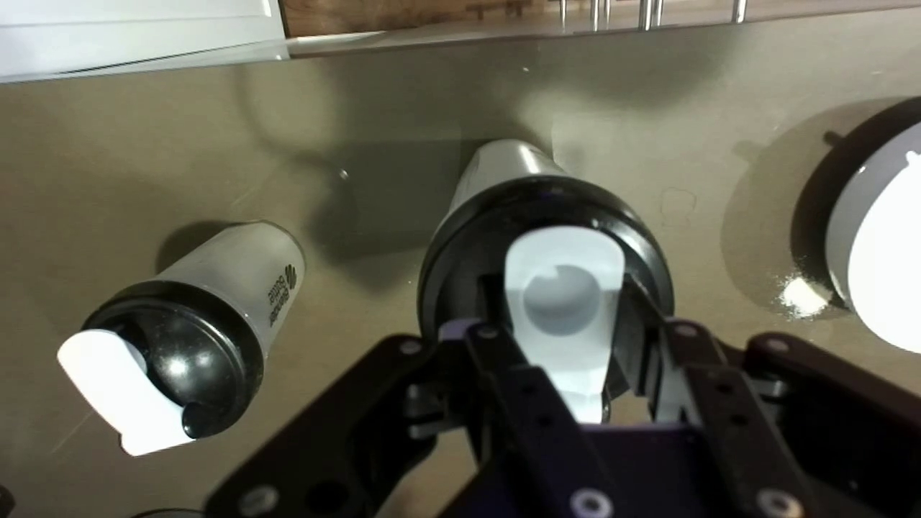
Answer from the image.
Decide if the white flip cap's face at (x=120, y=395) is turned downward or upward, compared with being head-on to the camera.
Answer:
Down
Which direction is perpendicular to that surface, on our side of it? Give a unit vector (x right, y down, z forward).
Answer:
x=0.07, y=0.39, z=-0.92
